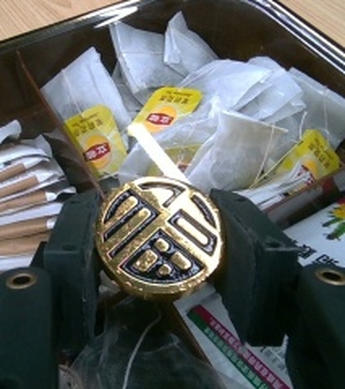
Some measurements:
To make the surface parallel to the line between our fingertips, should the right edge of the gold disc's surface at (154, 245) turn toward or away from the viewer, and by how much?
turn it 4° away from the viewer
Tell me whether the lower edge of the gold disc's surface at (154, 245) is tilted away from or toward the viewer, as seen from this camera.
toward
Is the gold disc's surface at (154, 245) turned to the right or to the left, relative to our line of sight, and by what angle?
1° right
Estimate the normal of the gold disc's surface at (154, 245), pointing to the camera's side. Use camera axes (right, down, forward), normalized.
[0.06, -0.55, -0.83]
